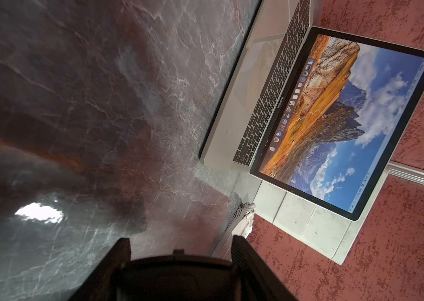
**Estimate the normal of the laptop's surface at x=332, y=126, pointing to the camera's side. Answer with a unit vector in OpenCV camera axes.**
[-0.09, -0.02, -1.00]

